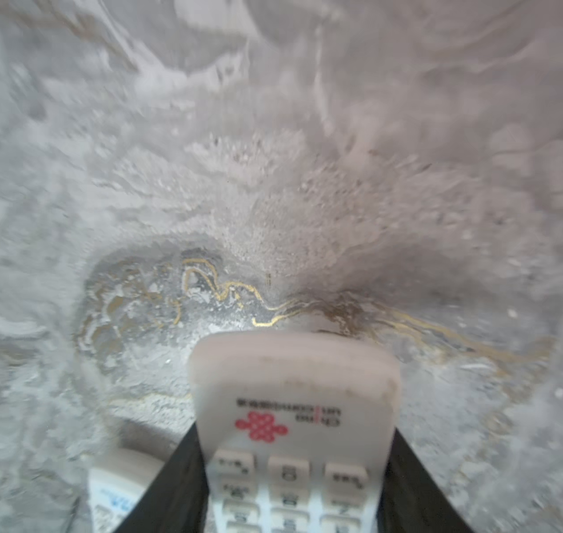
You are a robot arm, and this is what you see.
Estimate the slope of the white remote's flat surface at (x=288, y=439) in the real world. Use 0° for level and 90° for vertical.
6 degrees

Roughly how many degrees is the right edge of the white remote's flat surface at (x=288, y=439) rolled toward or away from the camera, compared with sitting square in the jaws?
toward the camera by 8 degrees

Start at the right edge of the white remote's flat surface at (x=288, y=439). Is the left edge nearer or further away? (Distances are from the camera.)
further away

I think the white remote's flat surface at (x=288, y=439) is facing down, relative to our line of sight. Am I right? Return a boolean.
true

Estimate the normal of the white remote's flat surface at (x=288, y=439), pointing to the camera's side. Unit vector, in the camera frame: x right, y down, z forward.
[-0.14, 0.36, -0.92]

